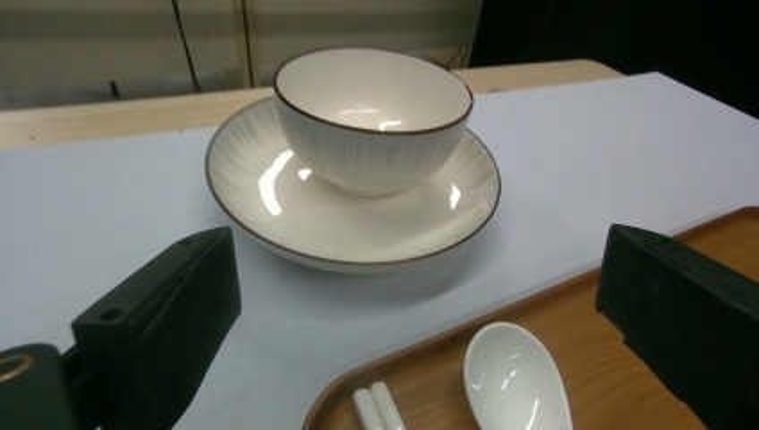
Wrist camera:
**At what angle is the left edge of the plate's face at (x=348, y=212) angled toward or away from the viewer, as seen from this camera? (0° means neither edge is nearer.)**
6 degrees toward the viewer

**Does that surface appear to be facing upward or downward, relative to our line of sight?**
upward

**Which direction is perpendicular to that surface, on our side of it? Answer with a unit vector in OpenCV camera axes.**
x=0.13, y=-0.72, z=-0.69

